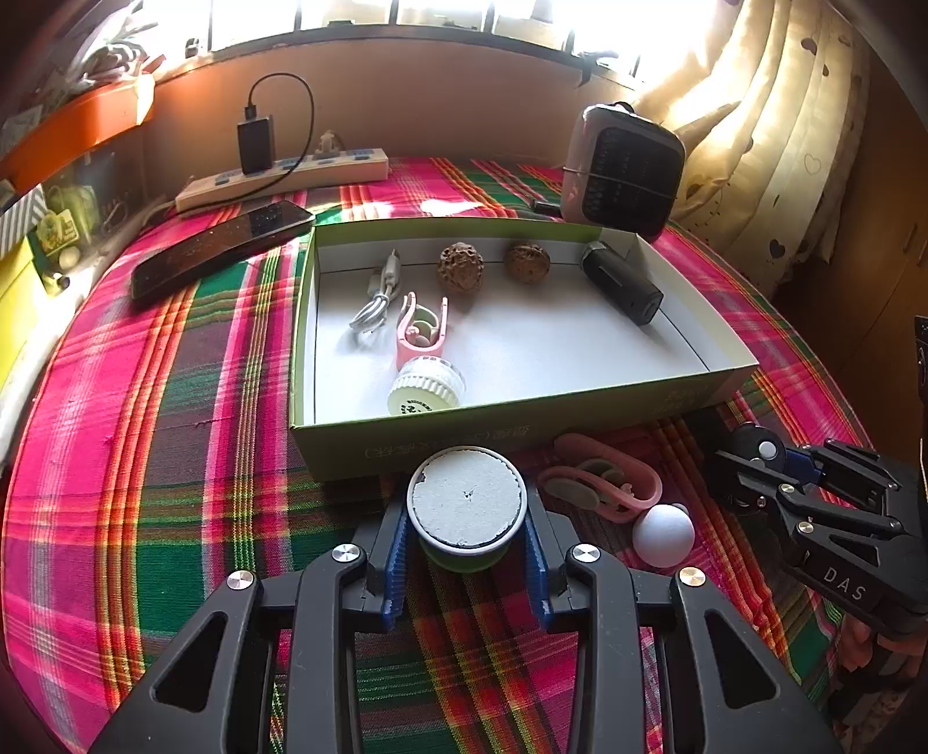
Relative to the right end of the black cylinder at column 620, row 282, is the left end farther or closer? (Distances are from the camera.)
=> farther
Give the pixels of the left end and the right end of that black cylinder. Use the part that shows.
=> column 584, row 249 and column 655, row 317
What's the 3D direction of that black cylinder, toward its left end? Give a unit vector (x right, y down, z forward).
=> x=-0.46, y=-0.74, z=0.50
